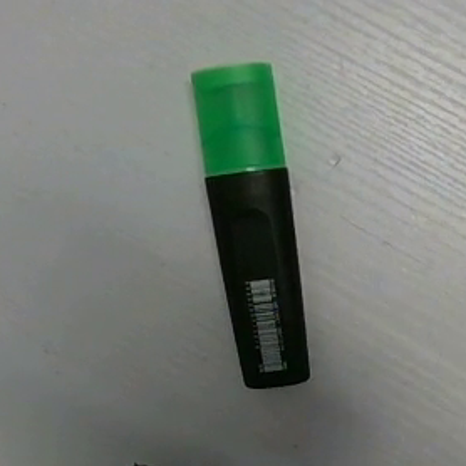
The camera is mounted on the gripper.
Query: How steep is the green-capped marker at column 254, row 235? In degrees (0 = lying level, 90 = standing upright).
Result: 2 degrees
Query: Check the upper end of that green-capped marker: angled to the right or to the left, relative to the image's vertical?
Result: left
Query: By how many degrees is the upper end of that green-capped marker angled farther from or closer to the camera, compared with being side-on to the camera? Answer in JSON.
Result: {"direction": "closer", "degrees": 1}
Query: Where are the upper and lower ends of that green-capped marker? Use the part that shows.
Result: column 226, row 66 and column 279, row 386
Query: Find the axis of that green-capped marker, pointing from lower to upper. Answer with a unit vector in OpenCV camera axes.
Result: [-0.16, -0.99, -0.02]
